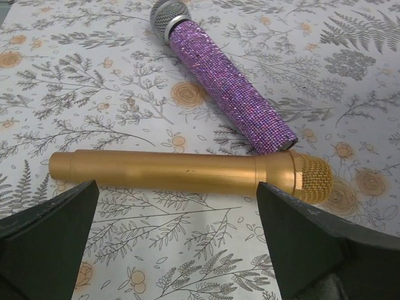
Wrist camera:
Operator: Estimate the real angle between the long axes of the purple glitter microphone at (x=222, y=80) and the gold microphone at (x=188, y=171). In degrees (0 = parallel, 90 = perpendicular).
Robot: 56 deg
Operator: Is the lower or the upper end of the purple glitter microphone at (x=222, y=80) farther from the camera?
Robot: the upper end
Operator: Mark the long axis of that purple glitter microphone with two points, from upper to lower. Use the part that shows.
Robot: (x=156, y=2) and (x=283, y=153)
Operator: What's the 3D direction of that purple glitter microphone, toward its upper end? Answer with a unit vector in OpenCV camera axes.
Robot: x=-0.53, y=-0.77, z=0.37
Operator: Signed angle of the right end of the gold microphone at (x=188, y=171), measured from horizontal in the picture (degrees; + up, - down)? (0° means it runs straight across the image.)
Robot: -3
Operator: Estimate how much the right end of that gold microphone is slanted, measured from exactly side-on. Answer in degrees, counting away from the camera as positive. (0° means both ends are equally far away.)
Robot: -3
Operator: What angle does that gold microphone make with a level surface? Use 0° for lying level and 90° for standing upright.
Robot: 5 deg
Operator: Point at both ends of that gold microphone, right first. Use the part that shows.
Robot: (x=332, y=177) and (x=48, y=165)
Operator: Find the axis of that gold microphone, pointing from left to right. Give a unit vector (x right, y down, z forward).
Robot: x=1.00, y=0.04, z=-0.01
